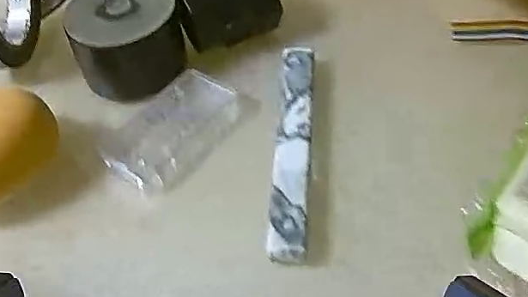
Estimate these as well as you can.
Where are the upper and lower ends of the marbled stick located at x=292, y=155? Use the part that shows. x=299, y=46 and x=284, y=264
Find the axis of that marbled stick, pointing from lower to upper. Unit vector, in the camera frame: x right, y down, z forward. x=0.08, y=-0.77, z=0.64
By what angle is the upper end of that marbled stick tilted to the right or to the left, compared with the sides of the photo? to the right by 4 degrees
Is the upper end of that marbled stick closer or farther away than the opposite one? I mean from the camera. farther away
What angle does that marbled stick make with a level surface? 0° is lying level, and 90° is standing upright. 1 degree
